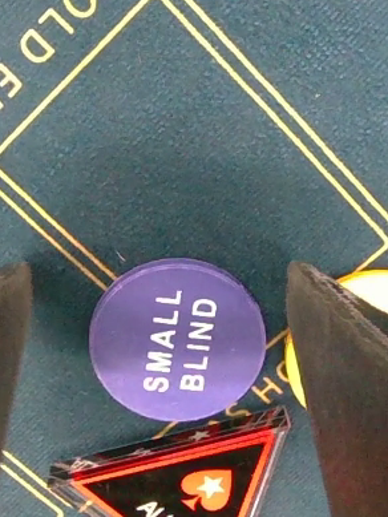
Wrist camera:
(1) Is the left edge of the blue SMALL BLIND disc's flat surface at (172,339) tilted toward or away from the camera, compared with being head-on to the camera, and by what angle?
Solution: toward by 1°
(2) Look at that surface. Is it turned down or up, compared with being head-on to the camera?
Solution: down
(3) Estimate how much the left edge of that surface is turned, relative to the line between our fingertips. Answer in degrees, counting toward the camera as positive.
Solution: 0
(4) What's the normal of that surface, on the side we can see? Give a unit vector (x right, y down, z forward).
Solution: (0.05, 0.37, -0.93)
